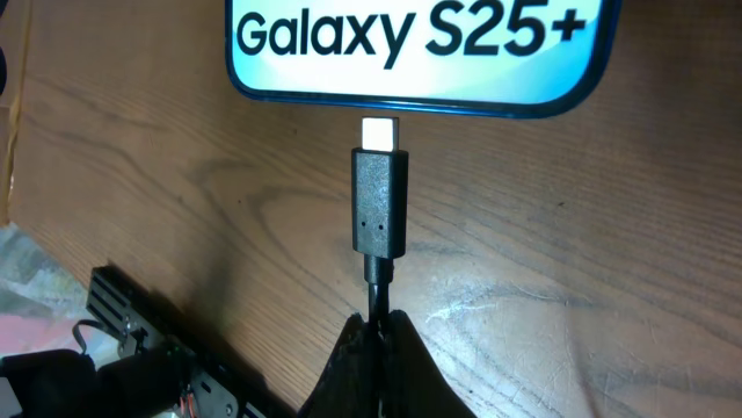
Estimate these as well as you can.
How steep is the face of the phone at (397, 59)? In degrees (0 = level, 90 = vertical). 11 deg
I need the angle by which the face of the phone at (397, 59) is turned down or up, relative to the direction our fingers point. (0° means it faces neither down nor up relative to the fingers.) 13 deg up
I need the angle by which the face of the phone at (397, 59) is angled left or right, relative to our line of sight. 19 deg left
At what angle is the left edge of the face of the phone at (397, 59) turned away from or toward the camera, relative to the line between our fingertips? 23 deg away
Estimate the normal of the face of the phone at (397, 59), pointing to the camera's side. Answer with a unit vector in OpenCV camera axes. x=-0.38, y=0.18, z=-0.91
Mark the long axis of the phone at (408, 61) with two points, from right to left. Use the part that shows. (607, 62) and (227, 63)
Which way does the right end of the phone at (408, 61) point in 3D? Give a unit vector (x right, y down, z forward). x=0.92, y=0.14, z=-0.36
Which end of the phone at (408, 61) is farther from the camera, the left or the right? Left
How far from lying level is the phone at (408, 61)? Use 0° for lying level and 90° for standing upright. 8 deg
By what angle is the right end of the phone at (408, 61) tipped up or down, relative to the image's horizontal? 0 deg
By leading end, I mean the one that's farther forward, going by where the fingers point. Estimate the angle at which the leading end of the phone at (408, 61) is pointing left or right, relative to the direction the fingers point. 67 deg left
